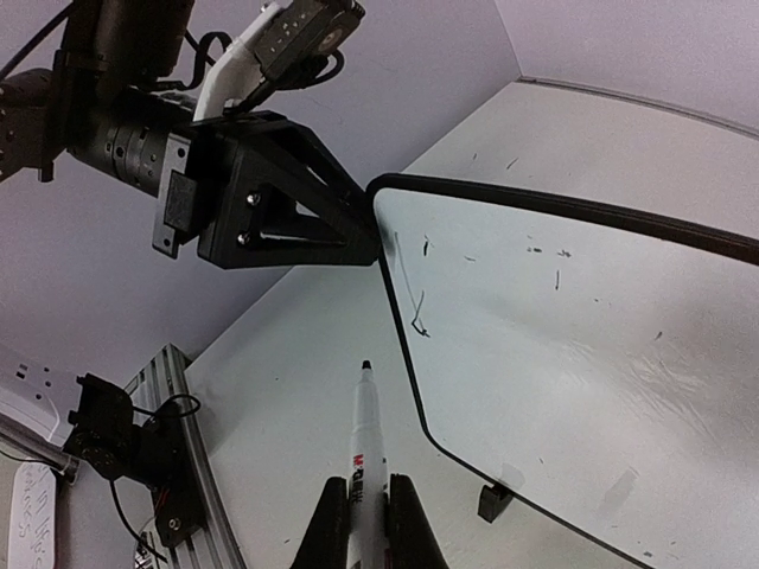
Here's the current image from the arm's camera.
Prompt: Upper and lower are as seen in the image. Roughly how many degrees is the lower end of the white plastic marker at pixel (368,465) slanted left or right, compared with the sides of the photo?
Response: 1 deg right

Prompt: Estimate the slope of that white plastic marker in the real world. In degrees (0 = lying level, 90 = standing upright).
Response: 20 deg

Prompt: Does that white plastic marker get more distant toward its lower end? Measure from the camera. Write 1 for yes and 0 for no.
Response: 0

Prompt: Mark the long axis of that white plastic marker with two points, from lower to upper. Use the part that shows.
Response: (369,568) and (366,362)

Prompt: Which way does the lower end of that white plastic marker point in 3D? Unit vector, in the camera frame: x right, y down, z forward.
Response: x=0.03, y=0.40, z=-0.91

